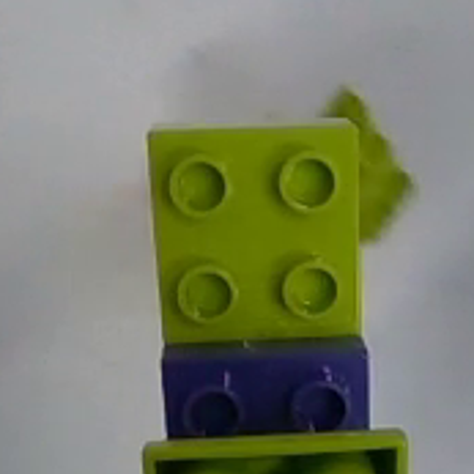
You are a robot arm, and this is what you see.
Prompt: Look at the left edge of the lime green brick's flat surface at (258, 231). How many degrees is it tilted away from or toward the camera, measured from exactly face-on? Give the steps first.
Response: Normal (right, down, forward): [0.01, 0.08, -1.00]
Result: Toward by 2°.

